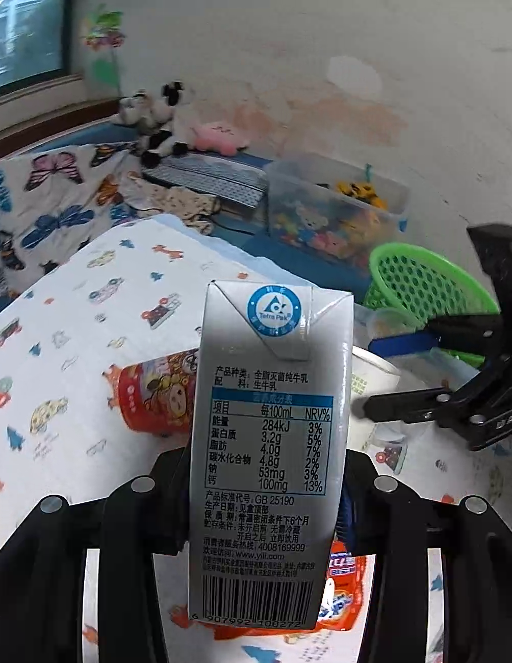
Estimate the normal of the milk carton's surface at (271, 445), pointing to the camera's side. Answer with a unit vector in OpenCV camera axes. (-0.05, -0.21, -0.98)
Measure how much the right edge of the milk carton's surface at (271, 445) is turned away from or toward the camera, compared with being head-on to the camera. 0°
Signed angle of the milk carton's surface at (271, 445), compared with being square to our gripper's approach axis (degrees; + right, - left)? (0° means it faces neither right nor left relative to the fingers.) -3
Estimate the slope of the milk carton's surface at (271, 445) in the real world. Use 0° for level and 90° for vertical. 31°
